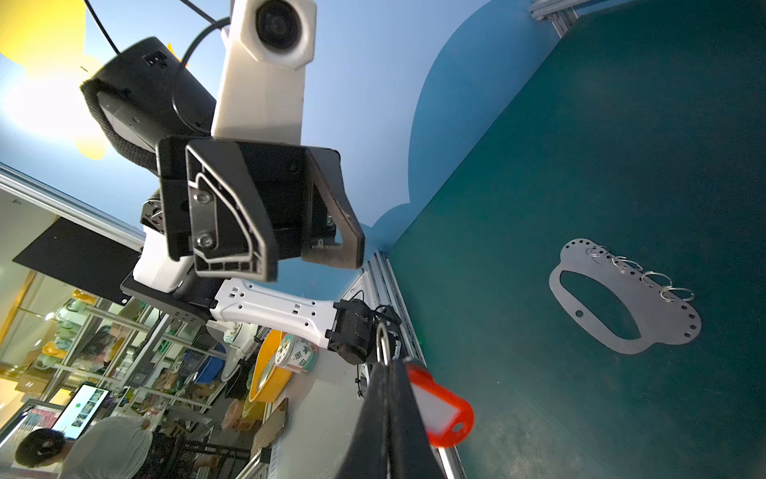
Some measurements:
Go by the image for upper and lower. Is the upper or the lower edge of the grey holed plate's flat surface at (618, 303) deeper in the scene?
upper
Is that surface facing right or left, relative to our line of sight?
left
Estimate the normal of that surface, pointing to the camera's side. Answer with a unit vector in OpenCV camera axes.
x=-0.76, y=-0.48, z=-0.43
